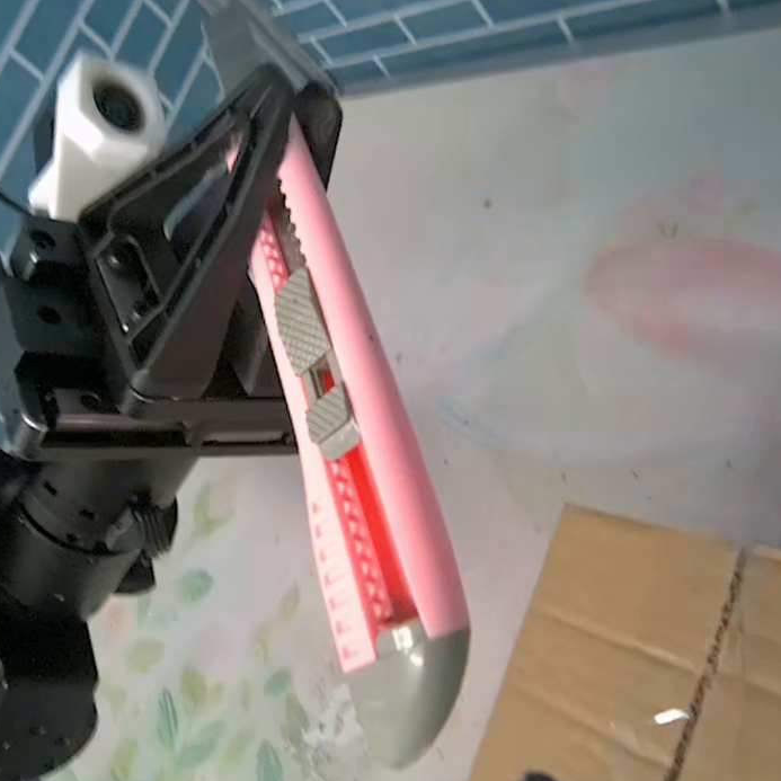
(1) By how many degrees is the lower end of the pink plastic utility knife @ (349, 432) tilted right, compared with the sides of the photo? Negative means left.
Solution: 16
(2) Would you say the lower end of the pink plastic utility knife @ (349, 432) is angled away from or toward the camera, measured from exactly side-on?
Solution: Toward
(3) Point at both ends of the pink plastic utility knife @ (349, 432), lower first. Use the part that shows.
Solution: (441, 755) and (263, 132)
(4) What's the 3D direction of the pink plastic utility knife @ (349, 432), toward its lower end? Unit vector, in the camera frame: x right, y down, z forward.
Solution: (0.29, 0.89, -0.34)
